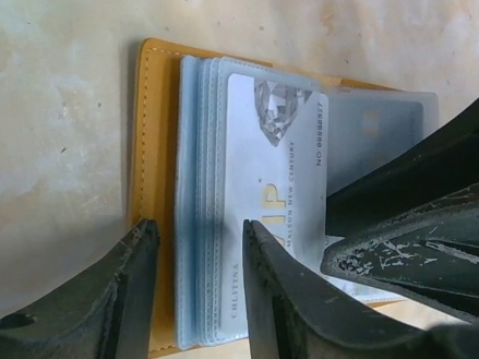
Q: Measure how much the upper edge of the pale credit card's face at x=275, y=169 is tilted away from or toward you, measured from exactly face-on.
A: 5 degrees toward.
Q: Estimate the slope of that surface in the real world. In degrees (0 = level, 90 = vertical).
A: 5 degrees.
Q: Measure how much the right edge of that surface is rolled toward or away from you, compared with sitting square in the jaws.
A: 38 degrees away.
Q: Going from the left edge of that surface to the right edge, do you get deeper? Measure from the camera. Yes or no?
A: Yes.
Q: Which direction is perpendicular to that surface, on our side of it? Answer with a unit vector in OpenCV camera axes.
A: x=0.68, y=0.07, z=-0.73
